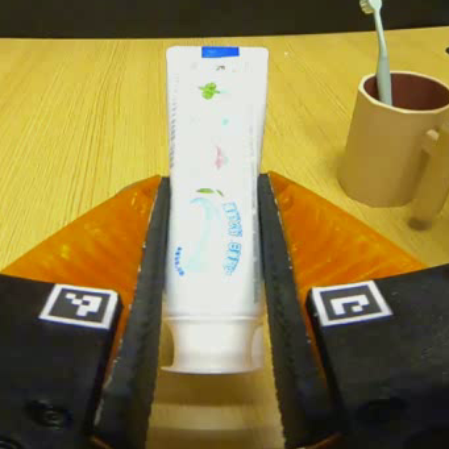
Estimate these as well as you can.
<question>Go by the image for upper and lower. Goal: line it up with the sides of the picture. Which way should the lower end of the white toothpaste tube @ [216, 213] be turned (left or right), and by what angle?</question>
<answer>Turn it right by 2°.</answer>
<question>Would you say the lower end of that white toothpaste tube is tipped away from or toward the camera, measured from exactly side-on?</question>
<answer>Toward the camera.</answer>
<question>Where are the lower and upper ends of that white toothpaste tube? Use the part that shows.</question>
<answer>[208, 374] and [221, 46]</answer>
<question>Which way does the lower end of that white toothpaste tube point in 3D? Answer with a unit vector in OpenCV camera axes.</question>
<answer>[-0.02, 0.98, -0.17]</answer>
